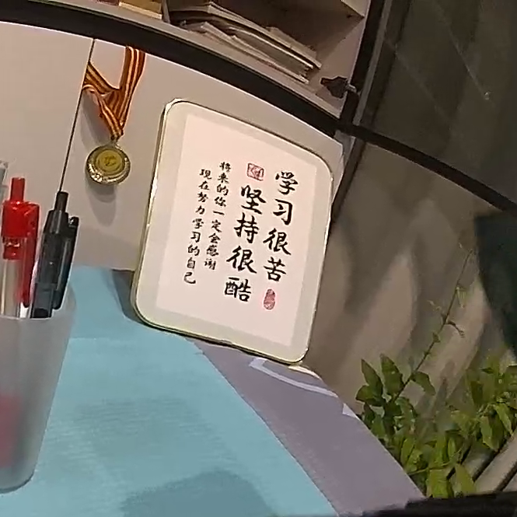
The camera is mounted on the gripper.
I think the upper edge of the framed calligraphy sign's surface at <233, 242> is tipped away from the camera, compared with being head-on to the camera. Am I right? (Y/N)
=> Y
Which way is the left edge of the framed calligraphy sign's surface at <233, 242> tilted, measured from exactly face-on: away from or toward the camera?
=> toward
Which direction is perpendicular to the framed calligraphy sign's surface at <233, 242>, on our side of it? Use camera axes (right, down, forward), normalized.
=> [0.48, -0.11, -0.87]
